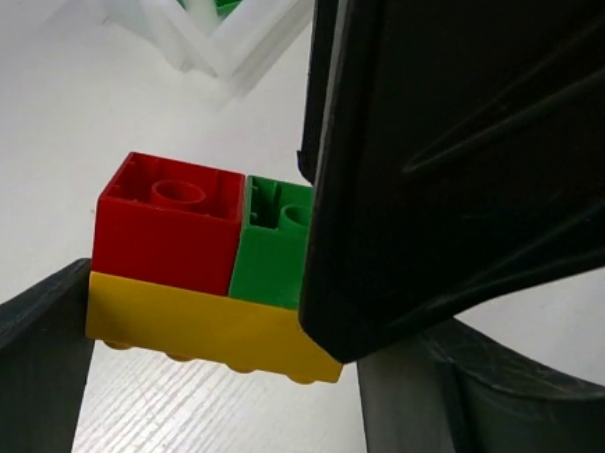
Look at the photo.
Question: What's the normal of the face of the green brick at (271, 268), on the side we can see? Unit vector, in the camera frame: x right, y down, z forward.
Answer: x=0.07, y=0.44, z=-0.90

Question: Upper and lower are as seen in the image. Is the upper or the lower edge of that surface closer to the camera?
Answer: The upper edge

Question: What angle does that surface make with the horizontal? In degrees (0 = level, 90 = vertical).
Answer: 48 degrees

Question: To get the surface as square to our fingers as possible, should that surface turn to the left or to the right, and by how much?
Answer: Turn it 2 degrees to the right

